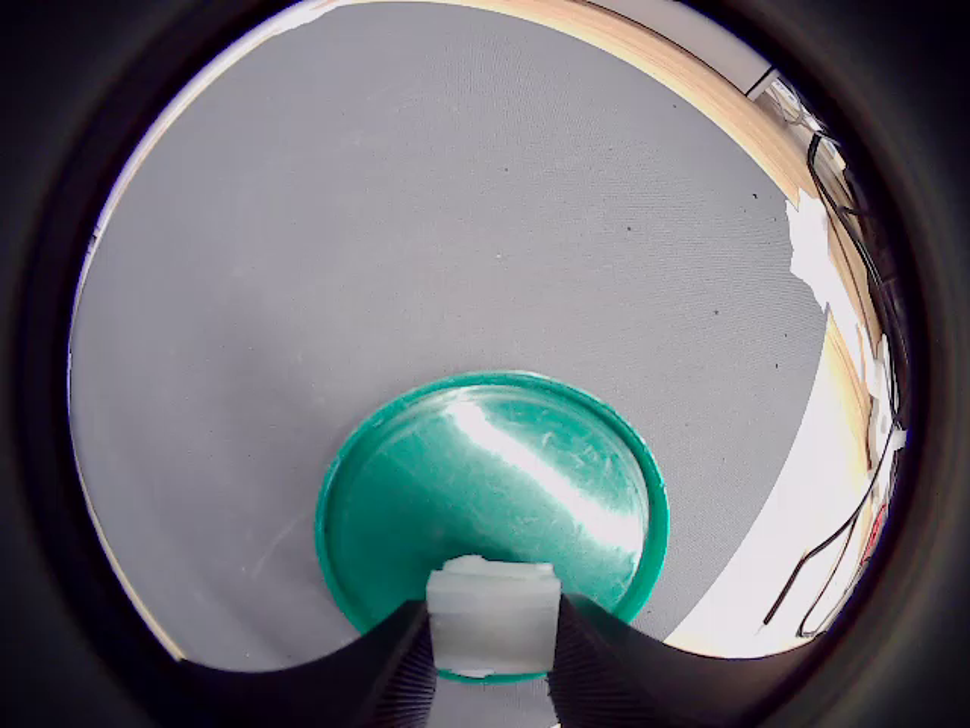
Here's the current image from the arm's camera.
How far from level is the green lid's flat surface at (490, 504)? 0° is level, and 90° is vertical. 2 deg
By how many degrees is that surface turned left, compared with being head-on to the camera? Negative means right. -3
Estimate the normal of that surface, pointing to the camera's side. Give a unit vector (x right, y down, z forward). [0.04, -0.10, -0.99]
